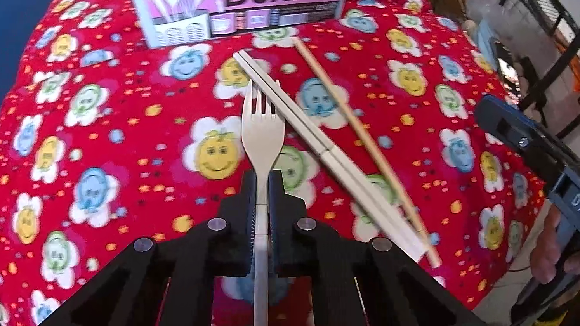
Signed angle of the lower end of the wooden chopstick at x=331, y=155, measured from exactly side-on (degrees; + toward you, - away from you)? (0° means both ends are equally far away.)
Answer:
6
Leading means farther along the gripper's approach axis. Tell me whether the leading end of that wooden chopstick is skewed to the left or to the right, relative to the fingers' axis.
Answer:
To the left
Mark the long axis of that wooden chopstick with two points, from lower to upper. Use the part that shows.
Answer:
x=421, y=258 and x=234, y=53
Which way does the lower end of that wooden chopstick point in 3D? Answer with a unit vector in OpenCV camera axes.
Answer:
(0.65, 0.75, -0.16)
